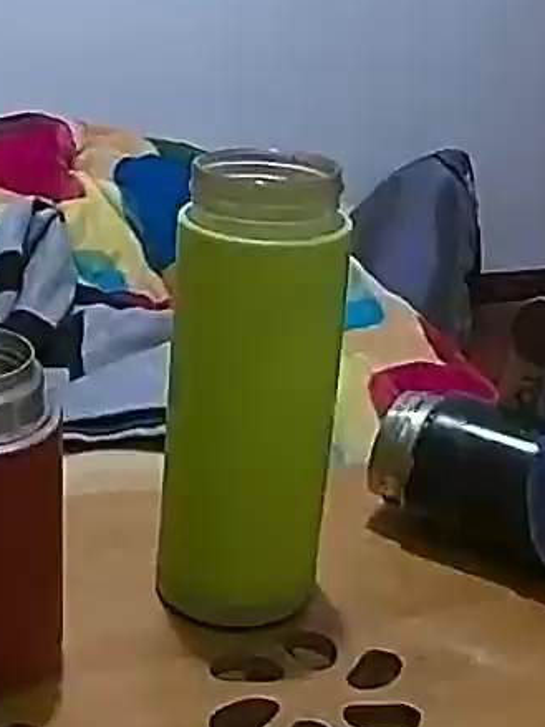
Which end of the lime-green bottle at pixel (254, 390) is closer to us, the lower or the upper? The upper end
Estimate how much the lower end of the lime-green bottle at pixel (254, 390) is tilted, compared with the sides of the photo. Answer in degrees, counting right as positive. -3
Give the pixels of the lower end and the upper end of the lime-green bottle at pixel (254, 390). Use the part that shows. (240, 626) and (262, 151)
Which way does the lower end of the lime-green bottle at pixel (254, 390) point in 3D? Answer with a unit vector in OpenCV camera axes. x=-0.04, y=0.92, z=0.40
